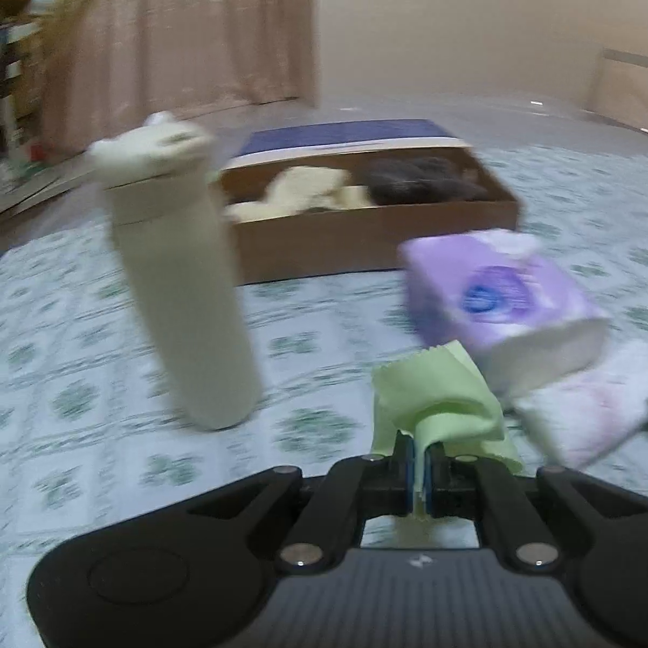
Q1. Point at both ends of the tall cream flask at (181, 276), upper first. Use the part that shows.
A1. (153, 121) and (231, 426)

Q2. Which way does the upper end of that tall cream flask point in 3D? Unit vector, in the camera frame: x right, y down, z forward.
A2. (-0.09, -0.82, -0.56)

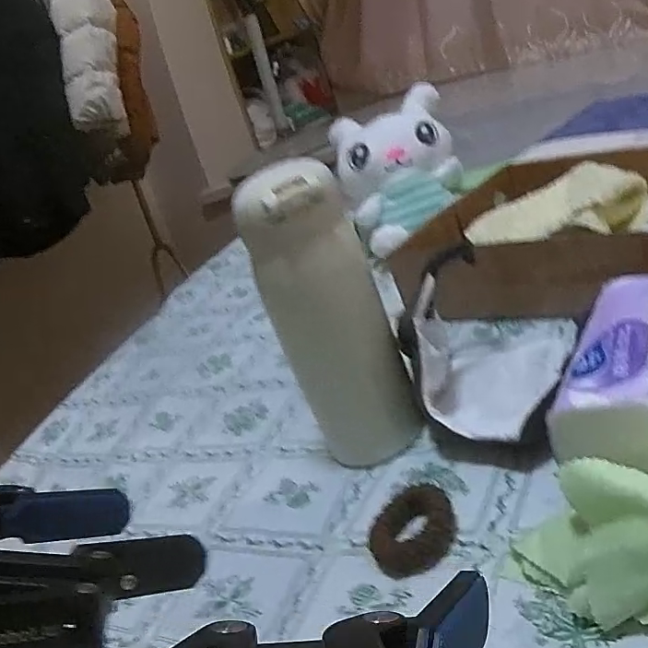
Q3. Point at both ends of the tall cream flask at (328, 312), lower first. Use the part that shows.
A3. (385, 460) and (278, 162)

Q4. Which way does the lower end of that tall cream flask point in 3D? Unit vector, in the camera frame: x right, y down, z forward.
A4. (0.34, 0.88, 0.32)

